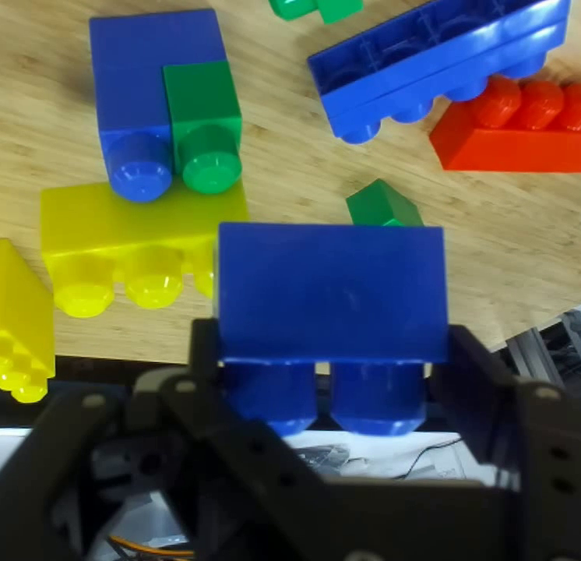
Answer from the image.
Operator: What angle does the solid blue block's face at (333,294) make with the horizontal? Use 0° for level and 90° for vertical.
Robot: 74 deg
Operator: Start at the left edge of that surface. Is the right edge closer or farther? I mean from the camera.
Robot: farther
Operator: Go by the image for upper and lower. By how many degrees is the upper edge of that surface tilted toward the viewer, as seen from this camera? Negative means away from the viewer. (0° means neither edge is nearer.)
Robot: -13
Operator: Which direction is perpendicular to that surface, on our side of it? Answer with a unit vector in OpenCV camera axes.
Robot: x=0.17, y=-0.25, z=-0.95
